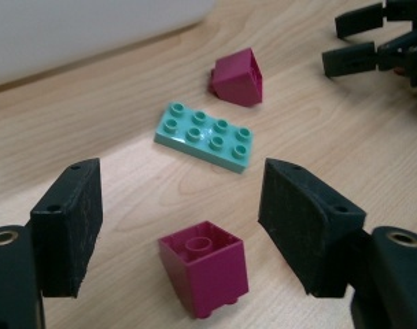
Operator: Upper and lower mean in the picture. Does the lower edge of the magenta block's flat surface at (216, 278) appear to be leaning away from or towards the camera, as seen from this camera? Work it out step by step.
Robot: Normal (right, down, forward): [0.47, 0.17, -0.86]
Result: away
